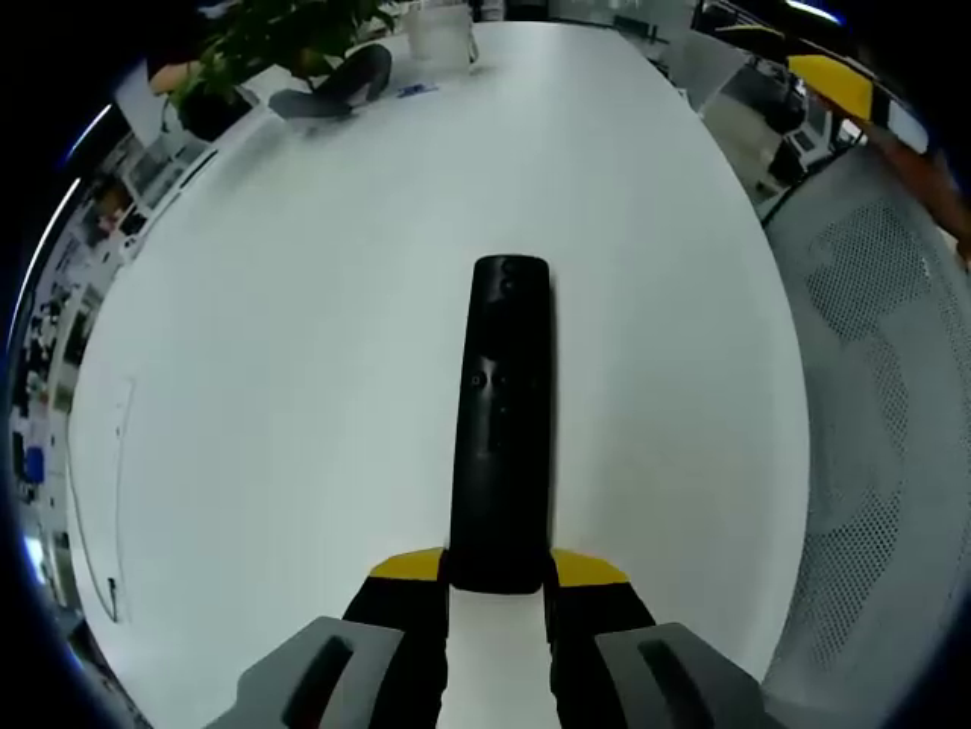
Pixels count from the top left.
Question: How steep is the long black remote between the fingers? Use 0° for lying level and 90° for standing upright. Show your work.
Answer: Ends: lower (493,593); upper (512,255)
Axis, upper to lower (right, down, forward): [-0.07, 0.94, -0.33]
Up: [-0.09, -0.36, -0.93]
Result: 2 deg

